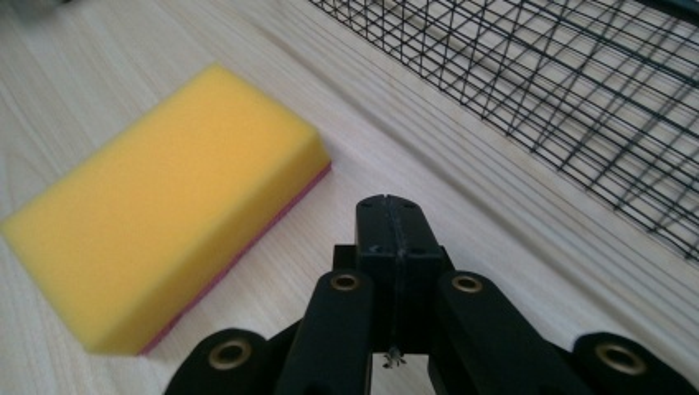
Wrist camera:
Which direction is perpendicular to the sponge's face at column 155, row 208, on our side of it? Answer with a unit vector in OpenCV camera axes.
(-0.08, -0.44, -0.89)

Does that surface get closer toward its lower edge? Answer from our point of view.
yes

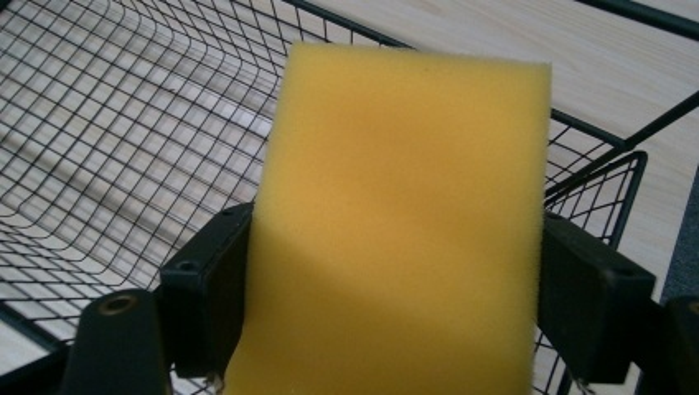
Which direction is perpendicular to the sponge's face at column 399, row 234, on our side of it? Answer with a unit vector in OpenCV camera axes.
(-0.07, -0.13, -0.99)

